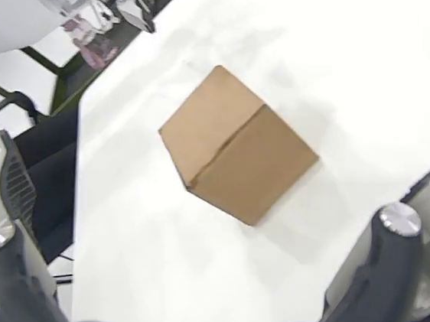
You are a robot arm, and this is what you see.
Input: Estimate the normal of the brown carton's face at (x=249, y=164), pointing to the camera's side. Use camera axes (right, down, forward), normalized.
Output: x=0.35, y=0.52, z=-0.78
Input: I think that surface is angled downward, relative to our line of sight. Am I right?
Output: Yes.
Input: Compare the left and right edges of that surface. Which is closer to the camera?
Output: Left.
